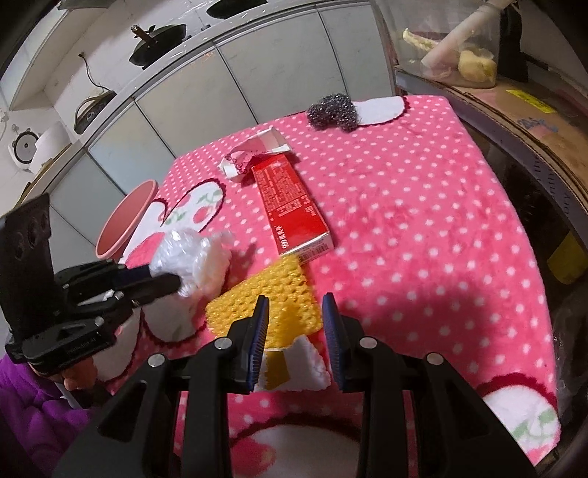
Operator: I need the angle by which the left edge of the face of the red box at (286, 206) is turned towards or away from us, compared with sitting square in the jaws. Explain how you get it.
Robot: Normal (right, down, forward): [-0.35, -0.56, -0.76]
Line between the fingertips: [1.00, 0.00, 0.00]
Result: Away by 20 deg.
